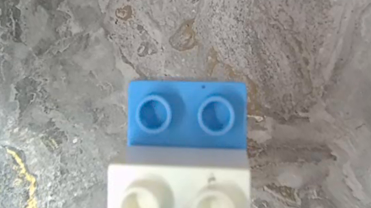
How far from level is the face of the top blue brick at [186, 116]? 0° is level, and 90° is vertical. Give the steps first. Normal (right, down, forward): x=0.02, y=-0.13, z=-0.99
Up: x=-0.08, y=0.11, z=-0.99
Result: 15 deg
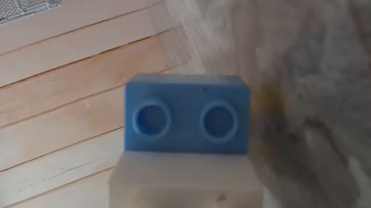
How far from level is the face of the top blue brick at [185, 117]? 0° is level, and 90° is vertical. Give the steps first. Normal (right, down, forward): x=0.01, y=0.12, z=-0.99
Up: x=-0.94, y=0.33, z=-0.09
Result: 83 deg
